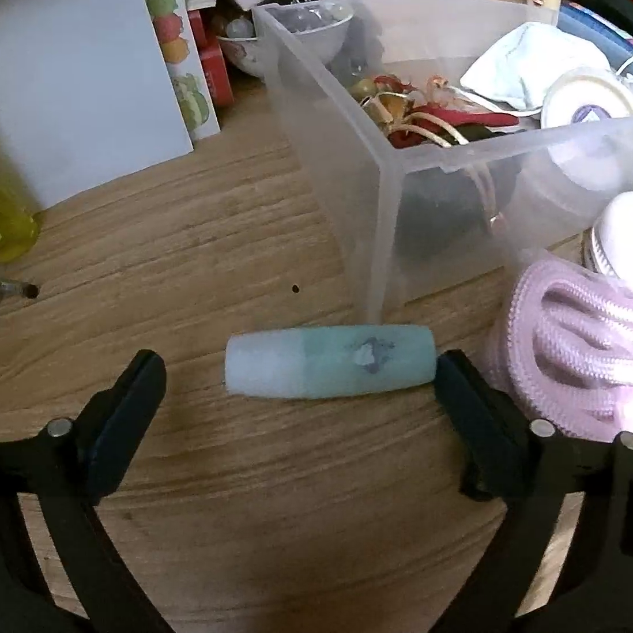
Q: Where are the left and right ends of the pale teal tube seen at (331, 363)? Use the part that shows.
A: (223, 365) and (437, 354)
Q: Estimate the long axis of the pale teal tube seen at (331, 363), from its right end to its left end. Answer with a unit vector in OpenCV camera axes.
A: [-1.00, 0.05, 0.05]
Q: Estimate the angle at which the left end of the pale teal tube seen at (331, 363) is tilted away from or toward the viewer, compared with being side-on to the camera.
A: 1° away from the viewer
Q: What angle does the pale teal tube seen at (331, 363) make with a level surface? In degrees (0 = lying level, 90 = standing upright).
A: 0°
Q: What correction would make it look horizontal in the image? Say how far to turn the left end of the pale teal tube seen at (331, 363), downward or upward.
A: turn it 3° upward
